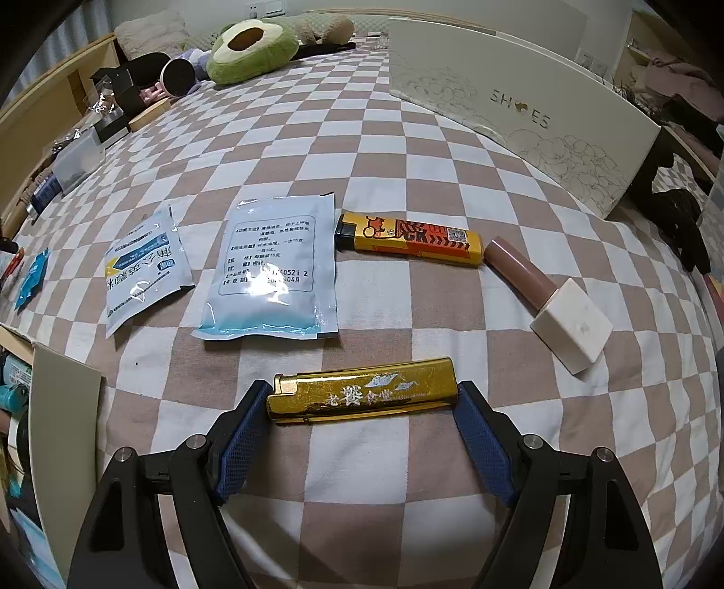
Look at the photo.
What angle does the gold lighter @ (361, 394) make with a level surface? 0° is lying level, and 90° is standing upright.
2°
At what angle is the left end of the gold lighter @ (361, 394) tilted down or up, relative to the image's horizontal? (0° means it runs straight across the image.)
Down by 7°
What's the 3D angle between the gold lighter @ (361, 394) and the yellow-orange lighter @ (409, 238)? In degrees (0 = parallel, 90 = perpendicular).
16°
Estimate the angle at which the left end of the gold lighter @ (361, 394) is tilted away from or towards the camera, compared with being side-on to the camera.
0°
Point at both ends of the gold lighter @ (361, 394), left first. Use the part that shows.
(266, 403) and (455, 379)
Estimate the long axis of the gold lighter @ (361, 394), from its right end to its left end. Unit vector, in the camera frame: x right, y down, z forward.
x=-0.99, y=0.12, z=-0.05
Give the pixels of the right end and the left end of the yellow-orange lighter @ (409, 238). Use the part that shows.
(482, 252) and (335, 229)
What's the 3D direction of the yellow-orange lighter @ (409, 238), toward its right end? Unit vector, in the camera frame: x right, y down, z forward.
x=0.99, y=0.14, z=-0.06
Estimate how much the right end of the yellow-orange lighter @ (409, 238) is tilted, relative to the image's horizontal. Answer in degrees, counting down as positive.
9
